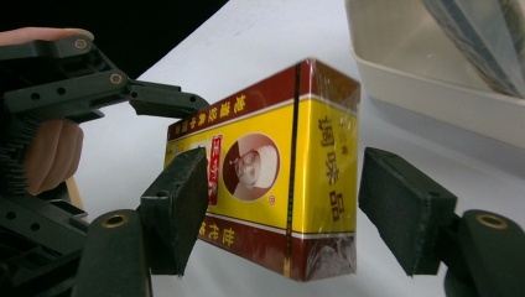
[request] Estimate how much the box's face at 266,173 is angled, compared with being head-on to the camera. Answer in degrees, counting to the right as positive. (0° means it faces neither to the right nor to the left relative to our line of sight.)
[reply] -53
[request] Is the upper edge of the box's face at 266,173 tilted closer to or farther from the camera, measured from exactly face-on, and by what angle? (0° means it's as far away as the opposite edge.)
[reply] farther by 8 deg
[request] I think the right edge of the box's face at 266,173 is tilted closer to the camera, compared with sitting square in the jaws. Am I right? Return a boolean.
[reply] true
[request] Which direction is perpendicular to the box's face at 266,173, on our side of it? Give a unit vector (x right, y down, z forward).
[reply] x=-0.80, y=-0.14, z=-0.58
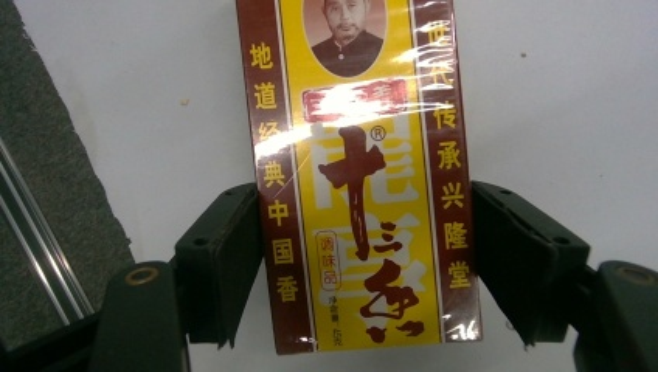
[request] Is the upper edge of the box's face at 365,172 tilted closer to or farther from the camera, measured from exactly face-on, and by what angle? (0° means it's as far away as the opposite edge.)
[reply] 0 deg
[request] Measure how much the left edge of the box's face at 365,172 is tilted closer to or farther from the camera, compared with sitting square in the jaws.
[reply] farther by 3 deg
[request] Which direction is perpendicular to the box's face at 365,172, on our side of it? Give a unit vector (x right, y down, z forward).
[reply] x=-0.05, y=0.05, z=-1.00
